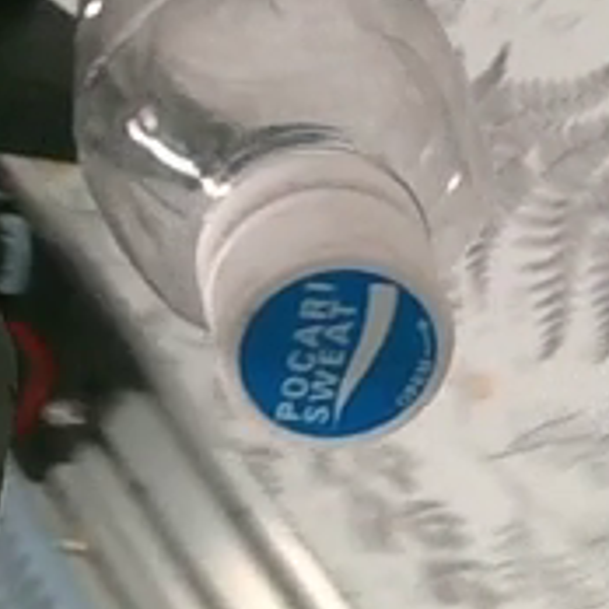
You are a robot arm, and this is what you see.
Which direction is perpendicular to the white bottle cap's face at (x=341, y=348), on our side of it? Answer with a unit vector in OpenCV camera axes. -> [0.11, 0.48, -0.87]
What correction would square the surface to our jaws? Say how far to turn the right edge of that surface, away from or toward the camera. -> turn it 7 degrees toward the camera
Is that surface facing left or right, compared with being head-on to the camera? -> right
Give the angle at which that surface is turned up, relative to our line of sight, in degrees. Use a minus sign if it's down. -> -31
